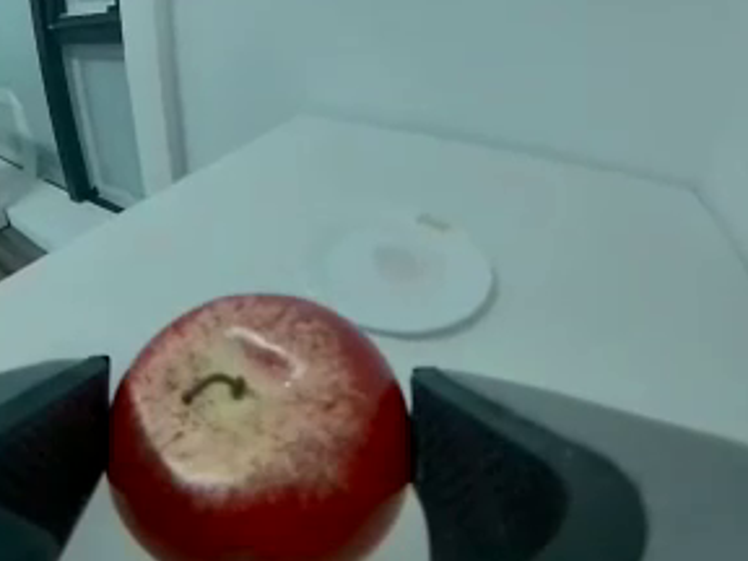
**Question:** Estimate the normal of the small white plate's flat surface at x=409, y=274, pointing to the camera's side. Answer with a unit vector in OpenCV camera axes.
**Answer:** (0.07, -0.76, -0.65)

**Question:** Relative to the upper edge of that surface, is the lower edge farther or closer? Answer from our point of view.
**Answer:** closer

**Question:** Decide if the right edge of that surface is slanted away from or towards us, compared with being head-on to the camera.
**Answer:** away from us

